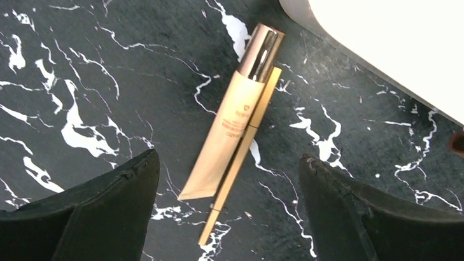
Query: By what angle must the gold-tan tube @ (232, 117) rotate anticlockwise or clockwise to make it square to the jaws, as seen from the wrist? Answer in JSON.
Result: {"turn": "anticlockwise", "degrees": 24}
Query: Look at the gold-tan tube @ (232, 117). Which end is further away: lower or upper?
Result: lower
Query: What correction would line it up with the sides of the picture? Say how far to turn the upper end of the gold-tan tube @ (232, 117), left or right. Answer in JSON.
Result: {"turn": "left", "degrees": 24}
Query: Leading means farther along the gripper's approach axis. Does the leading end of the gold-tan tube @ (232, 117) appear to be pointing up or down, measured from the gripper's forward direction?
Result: up
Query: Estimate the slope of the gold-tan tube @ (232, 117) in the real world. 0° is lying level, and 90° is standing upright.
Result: 2 degrees
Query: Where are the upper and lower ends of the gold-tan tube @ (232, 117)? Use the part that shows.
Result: (272, 28) and (192, 205)
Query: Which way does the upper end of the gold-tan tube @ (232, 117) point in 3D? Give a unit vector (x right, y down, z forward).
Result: [0.38, -0.81, -0.45]
